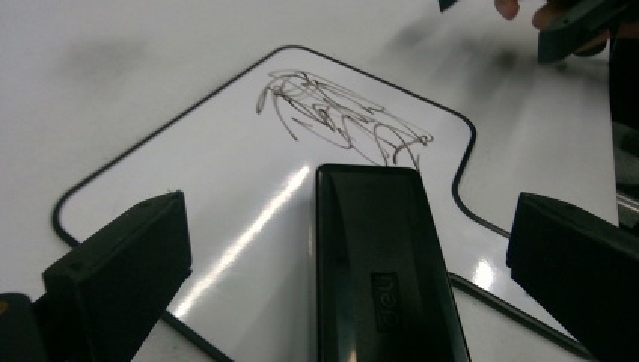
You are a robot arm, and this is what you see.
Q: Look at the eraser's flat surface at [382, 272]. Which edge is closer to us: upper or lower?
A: lower
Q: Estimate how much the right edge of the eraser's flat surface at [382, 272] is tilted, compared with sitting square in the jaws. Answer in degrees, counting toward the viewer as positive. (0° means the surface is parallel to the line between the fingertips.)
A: -6
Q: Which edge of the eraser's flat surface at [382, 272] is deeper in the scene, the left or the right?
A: right
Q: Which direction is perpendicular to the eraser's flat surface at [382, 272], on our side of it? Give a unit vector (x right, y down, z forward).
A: [0.10, -0.63, -0.77]
